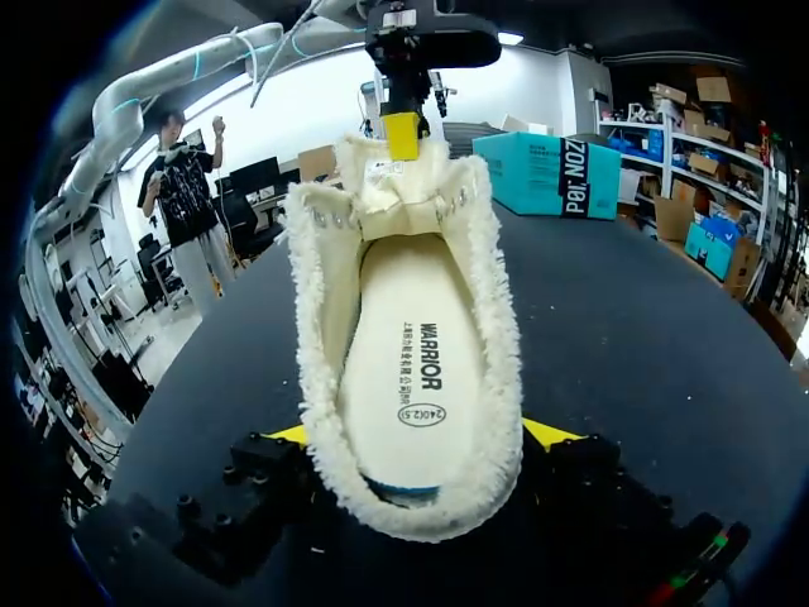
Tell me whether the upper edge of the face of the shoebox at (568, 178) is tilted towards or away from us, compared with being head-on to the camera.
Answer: towards us
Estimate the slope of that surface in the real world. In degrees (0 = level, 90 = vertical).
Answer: 89 deg
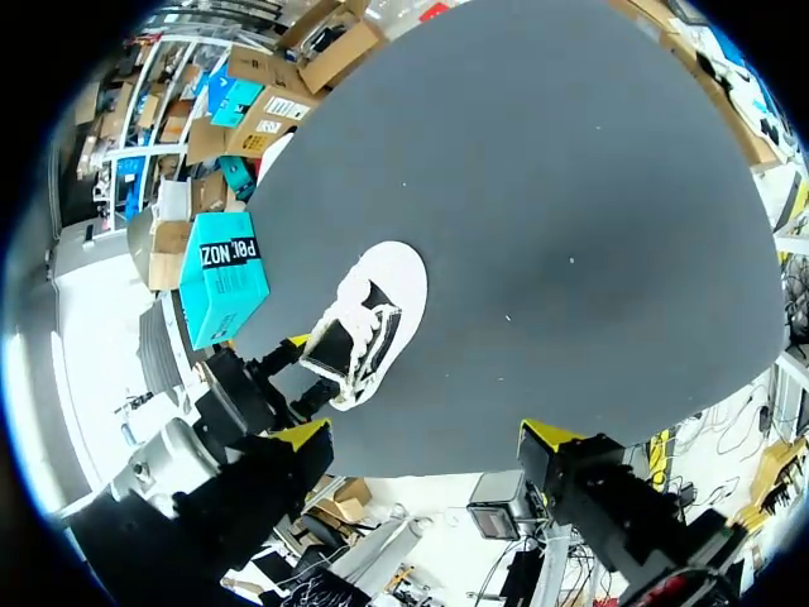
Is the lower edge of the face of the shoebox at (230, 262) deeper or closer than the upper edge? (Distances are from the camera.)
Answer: closer
